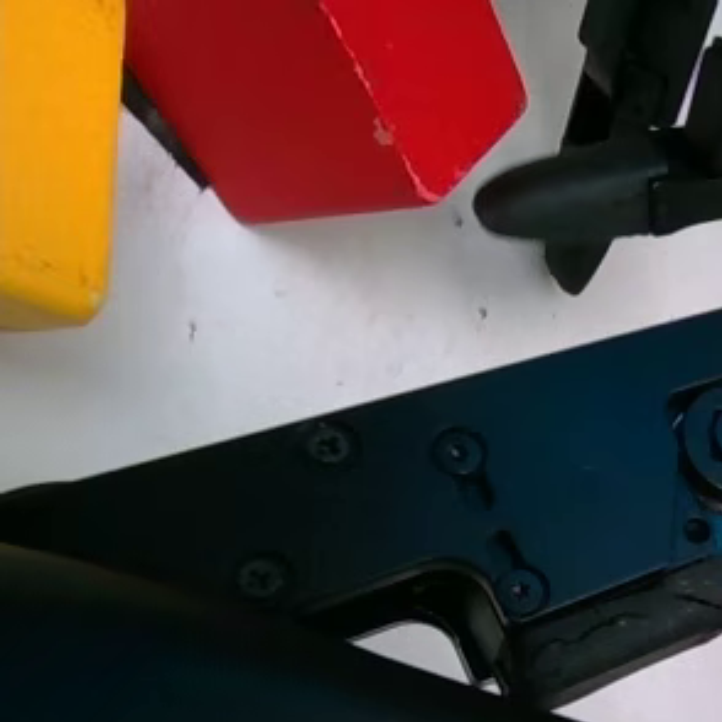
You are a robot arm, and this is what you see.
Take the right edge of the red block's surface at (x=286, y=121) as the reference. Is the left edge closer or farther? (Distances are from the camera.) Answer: Farther
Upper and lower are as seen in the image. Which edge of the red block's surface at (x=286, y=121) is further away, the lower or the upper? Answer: Lower
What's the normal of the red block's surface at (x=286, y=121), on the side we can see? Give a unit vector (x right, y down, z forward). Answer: [-0.52, 0.62, -0.59]
